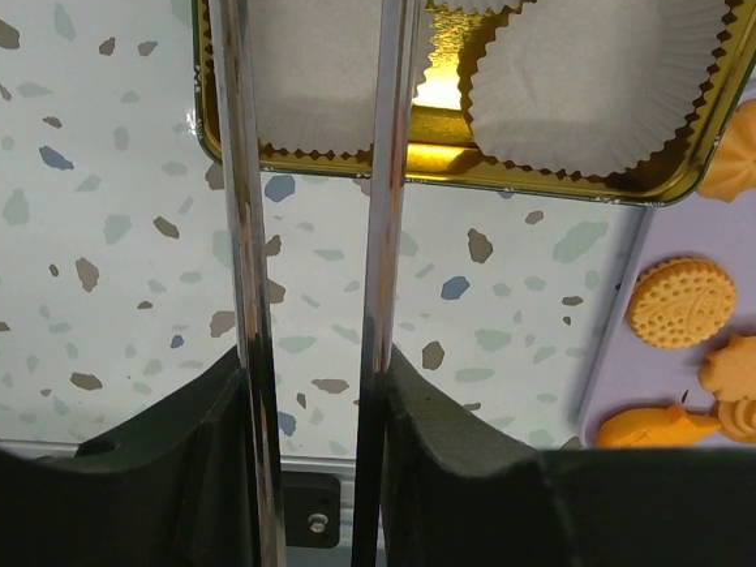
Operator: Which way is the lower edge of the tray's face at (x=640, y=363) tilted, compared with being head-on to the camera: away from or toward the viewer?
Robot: Away from the viewer.
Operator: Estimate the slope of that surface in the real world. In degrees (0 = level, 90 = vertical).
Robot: 0°.
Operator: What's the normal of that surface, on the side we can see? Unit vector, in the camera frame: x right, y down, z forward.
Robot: x=0.00, y=0.54, z=-0.84
